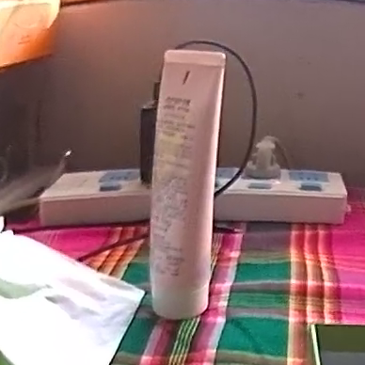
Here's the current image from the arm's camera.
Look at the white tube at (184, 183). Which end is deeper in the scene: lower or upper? lower
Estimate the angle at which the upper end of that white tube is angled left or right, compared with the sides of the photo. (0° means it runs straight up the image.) 3° right
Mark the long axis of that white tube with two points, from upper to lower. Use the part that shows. (195, 50) and (181, 319)
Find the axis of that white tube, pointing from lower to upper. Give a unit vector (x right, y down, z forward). [0.01, -0.98, -0.22]
